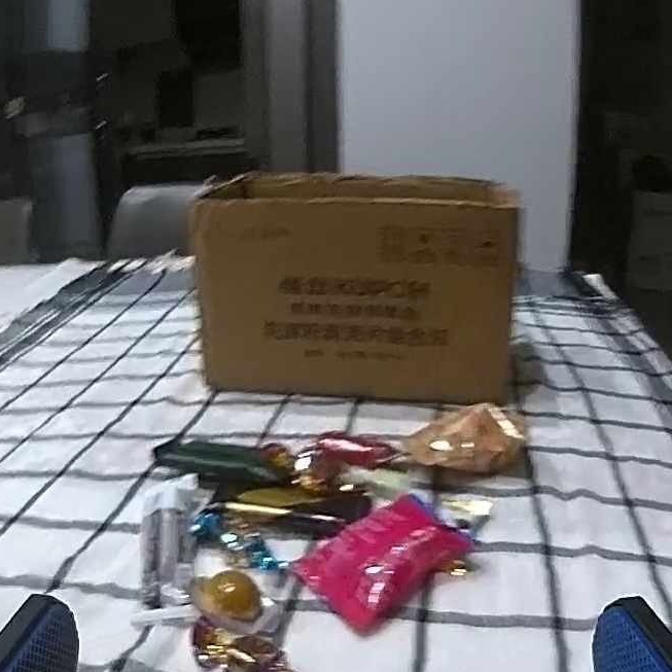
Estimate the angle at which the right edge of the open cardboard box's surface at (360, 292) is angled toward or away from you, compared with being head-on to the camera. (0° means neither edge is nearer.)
Toward by 7°
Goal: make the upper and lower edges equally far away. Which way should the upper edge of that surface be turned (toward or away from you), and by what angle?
Turn it away from me by 19°
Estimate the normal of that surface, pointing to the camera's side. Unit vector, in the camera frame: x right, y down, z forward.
x=-0.15, y=0.38, z=-0.91
